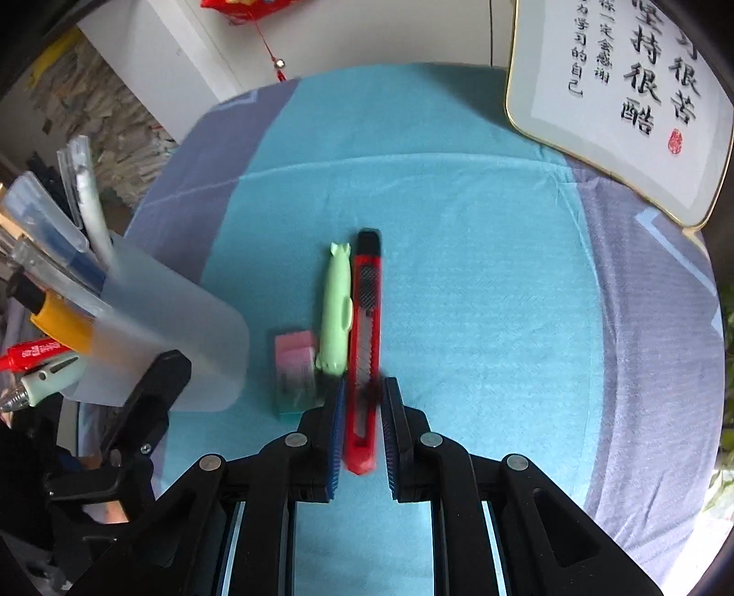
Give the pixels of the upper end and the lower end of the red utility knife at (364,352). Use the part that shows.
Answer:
(369,230) and (358,474)
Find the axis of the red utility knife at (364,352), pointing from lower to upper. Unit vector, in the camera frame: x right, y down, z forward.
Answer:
[0.04, -0.94, 0.35]
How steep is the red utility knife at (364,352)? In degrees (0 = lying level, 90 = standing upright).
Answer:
0 degrees.
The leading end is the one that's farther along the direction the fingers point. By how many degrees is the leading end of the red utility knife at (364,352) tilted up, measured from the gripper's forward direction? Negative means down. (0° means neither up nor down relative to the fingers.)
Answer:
58
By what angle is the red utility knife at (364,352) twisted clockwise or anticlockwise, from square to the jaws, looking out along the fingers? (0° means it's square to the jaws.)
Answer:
3 degrees clockwise.
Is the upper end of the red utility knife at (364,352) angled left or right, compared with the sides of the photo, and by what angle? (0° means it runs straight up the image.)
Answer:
3 degrees right.
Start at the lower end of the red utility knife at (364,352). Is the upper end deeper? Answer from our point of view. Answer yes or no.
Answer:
Yes.
